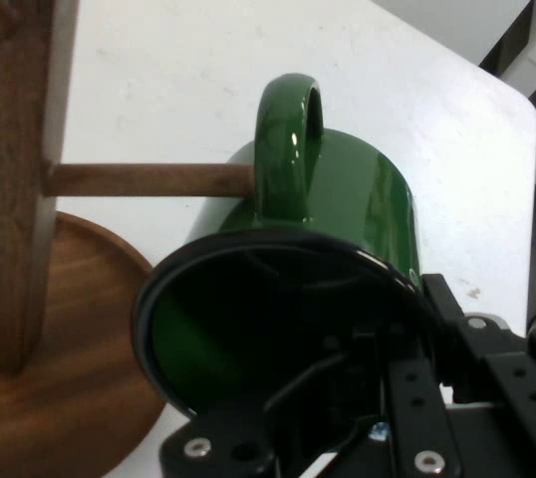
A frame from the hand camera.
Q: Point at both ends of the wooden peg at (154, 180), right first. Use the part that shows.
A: (254, 182) and (43, 178)
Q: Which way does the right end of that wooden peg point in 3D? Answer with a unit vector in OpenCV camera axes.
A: x=0.98, y=0.03, z=-0.20
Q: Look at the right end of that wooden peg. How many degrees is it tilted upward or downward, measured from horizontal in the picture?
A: 1° down
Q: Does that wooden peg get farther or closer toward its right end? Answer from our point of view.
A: closer
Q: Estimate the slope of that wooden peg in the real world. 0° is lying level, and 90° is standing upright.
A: 29°
